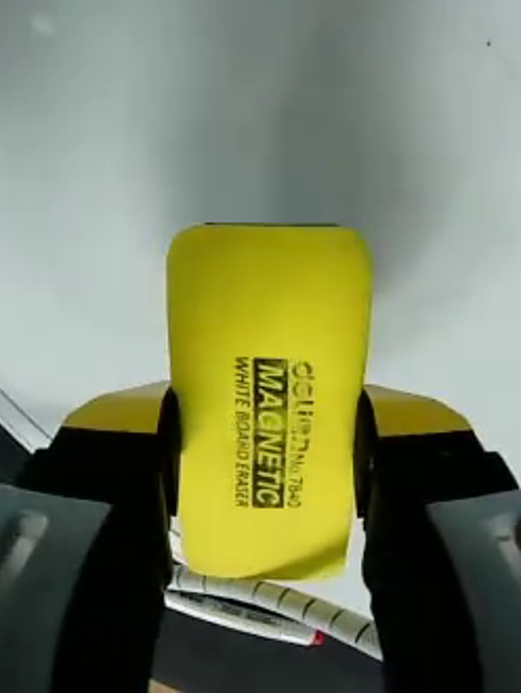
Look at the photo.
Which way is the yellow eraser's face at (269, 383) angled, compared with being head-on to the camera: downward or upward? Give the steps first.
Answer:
Normal (right, down, forward): [-0.02, 0.20, -0.98]
Result: Down
